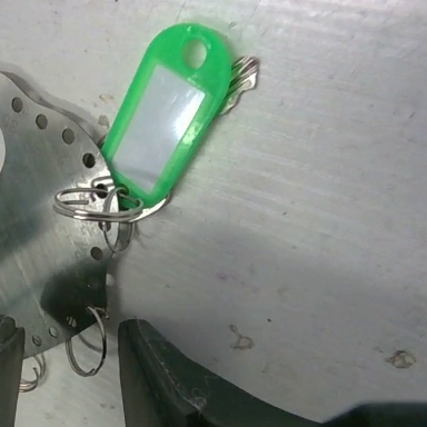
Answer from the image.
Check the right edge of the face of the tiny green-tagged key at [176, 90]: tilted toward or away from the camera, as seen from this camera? toward
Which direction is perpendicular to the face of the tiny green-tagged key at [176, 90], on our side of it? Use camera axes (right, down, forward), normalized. (-0.27, 0.23, -0.93)
